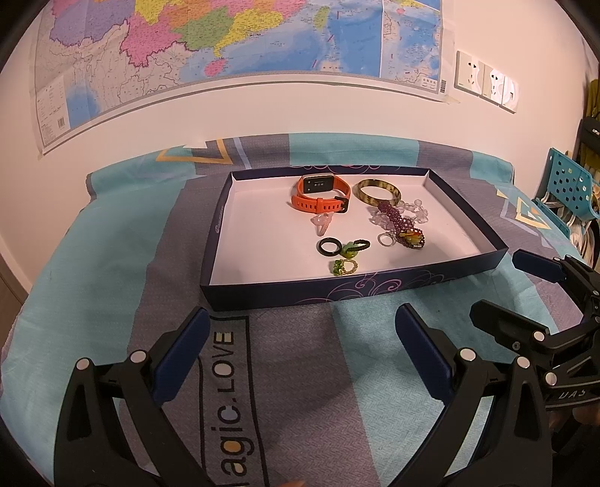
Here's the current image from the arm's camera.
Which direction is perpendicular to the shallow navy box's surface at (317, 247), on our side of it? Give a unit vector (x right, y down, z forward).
[0.01, -0.73, -0.68]

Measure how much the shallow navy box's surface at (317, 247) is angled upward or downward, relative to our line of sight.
46° up

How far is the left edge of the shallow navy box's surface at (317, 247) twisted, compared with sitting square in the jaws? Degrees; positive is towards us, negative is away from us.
0

